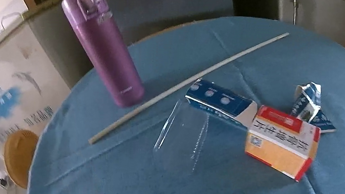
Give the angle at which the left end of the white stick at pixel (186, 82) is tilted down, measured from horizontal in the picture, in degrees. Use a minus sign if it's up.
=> 29
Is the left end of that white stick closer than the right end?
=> Yes.
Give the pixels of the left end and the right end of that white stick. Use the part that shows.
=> (89, 142) and (288, 33)
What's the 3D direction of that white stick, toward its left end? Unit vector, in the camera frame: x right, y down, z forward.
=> x=-0.82, y=0.49, z=-0.30
